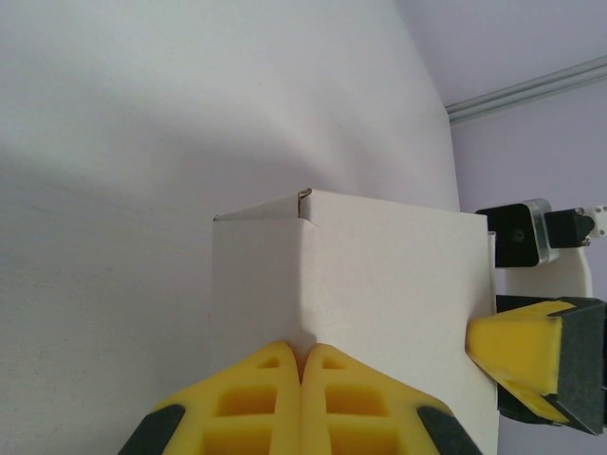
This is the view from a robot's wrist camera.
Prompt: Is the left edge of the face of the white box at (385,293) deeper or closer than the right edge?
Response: closer

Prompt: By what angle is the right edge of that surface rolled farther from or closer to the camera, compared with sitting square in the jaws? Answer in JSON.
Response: {"direction": "farther", "degrees": 47}

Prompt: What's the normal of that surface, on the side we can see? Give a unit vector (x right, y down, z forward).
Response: x=0.72, y=-0.04, z=-0.69

